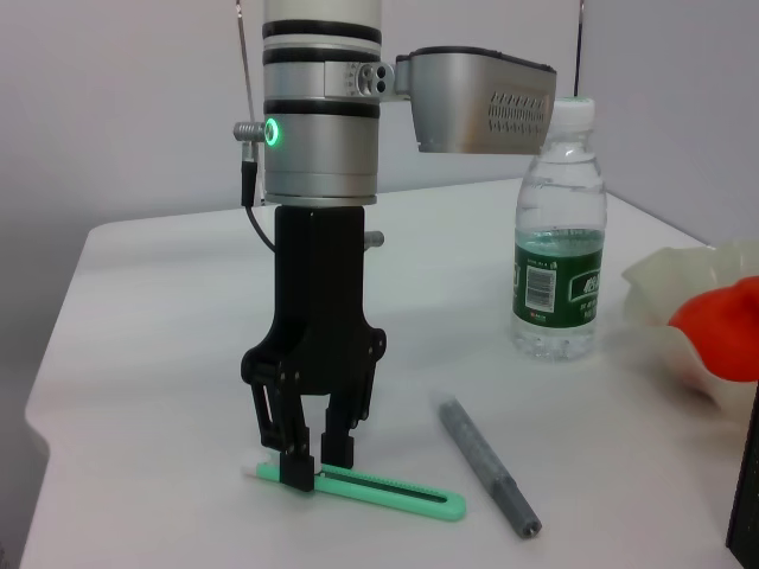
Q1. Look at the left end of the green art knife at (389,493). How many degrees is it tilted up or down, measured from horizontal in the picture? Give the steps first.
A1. Ends: left (314,477); right (466,510)
Result: Up by 12 degrees.

